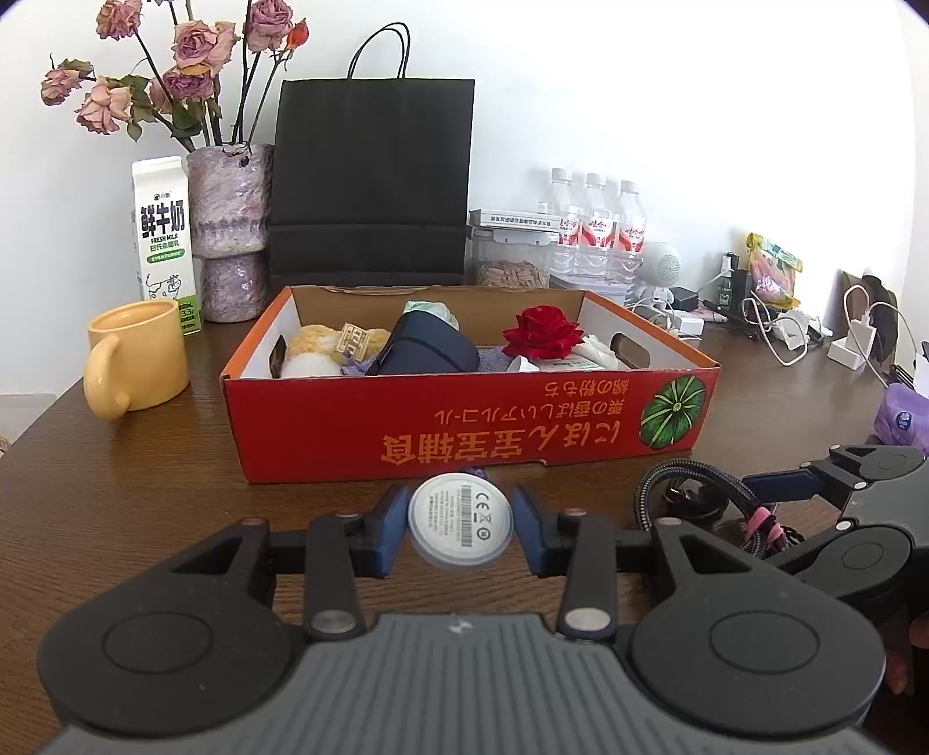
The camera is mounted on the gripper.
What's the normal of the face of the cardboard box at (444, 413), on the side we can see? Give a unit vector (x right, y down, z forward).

(0.21, 0.45, -0.87)

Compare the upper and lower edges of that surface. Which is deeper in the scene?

The lower edge.

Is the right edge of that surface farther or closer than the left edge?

Farther.

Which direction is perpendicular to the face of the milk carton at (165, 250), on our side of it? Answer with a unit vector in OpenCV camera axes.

(0.74, 0.30, -0.60)

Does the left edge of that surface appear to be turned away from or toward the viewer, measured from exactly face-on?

Toward the viewer.

